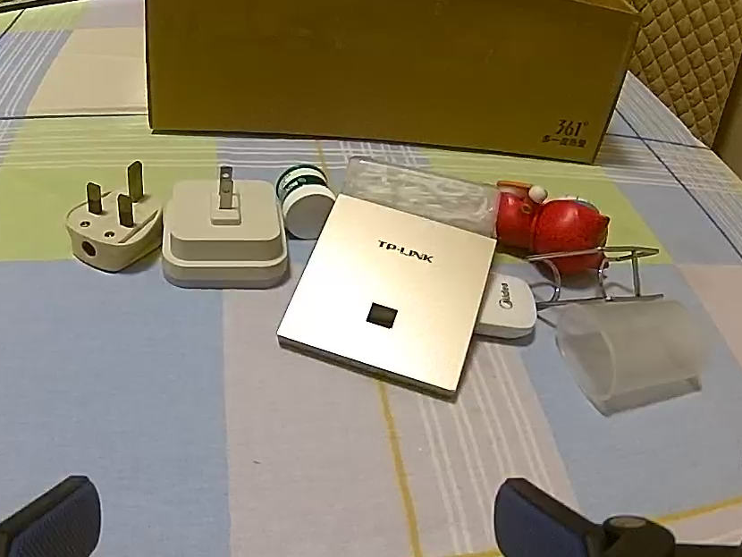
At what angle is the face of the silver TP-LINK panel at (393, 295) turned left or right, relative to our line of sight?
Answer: Right by 6°.
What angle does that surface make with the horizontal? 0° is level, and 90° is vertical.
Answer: 19°.
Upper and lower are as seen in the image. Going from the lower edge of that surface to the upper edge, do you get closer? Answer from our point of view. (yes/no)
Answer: No.
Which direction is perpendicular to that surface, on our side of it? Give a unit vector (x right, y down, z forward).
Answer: [0.06, -0.51, -0.86]
